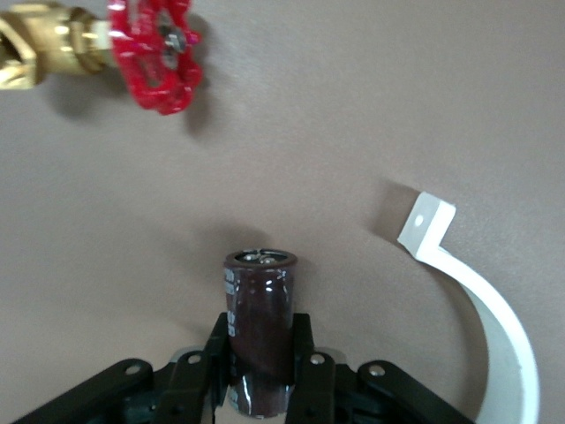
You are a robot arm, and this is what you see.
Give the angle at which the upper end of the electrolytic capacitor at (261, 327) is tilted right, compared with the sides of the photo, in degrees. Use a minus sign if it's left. -1
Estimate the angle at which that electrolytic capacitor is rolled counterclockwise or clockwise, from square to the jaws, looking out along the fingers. 0°
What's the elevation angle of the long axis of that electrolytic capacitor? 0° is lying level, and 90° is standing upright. 4°
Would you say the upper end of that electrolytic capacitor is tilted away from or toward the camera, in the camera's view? toward
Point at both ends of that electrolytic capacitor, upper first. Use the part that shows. (259, 249) and (263, 418)
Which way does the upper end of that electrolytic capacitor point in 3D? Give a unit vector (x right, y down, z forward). x=-0.01, y=-1.00, z=-0.09
